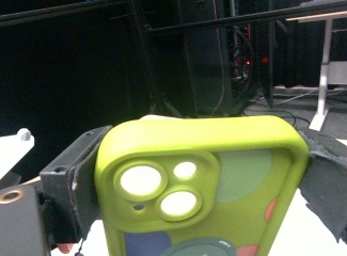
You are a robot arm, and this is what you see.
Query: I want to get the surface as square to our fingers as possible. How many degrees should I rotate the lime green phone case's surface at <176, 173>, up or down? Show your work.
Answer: Normal (right, down, forward): (0.14, 0.46, -0.88)
Fingers: (0.01, -0.31, 0.95)
Result: Turn it up by 10°
